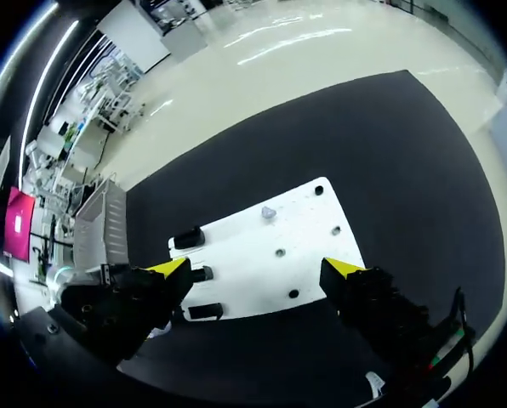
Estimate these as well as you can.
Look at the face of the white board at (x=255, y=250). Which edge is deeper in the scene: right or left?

The left edge

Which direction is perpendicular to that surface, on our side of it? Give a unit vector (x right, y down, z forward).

[-0.34, -0.27, -0.90]

